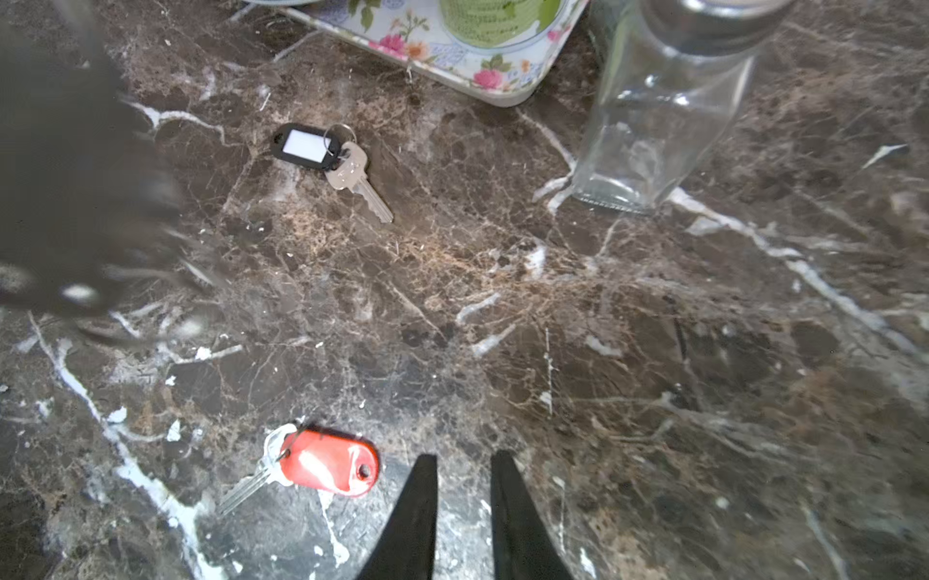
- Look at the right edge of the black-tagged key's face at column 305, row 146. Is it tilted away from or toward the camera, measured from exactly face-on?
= toward the camera
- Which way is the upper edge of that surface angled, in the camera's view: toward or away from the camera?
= away from the camera
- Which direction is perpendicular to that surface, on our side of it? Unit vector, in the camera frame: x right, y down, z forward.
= [-0.22, -0.23, -0.95]
